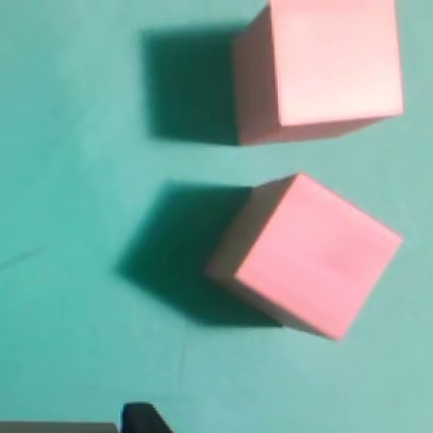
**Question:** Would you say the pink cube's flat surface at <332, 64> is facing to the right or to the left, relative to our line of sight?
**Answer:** right

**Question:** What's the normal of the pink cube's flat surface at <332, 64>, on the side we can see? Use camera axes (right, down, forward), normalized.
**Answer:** (0.28, -0.06, -0.96)

